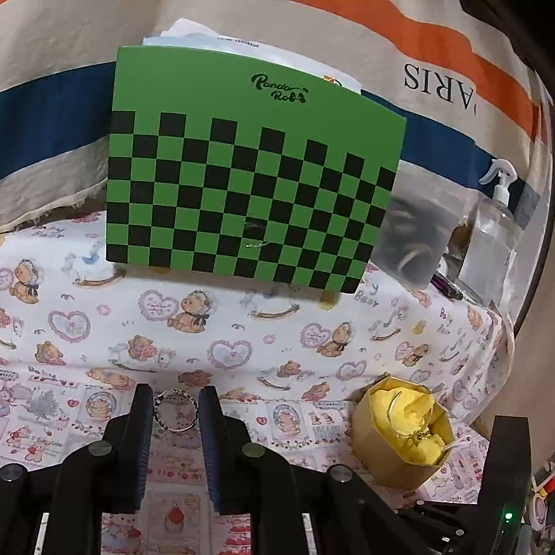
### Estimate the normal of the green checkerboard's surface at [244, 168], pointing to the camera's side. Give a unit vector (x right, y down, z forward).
x=0.25, y=0.48, z=-0.84

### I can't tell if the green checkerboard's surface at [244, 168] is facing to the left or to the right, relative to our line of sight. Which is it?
To the right

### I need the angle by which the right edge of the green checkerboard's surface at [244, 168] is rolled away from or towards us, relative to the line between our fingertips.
3° towards us

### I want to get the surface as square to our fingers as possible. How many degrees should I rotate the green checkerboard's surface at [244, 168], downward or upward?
Turn it 21° upward

